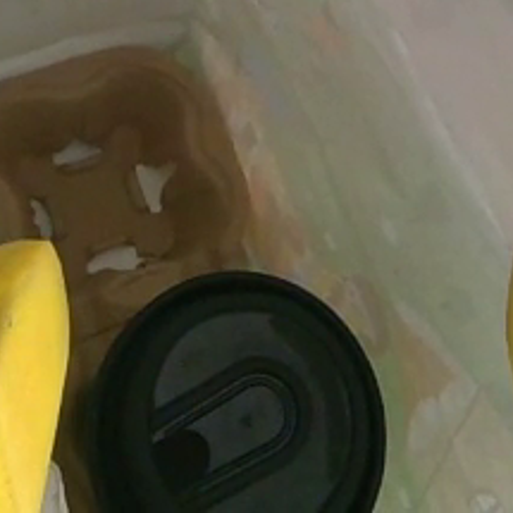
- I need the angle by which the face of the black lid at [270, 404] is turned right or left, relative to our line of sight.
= Right by 12°.
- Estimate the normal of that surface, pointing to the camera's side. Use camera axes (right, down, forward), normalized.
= (0.19, -0.14, -0.97)
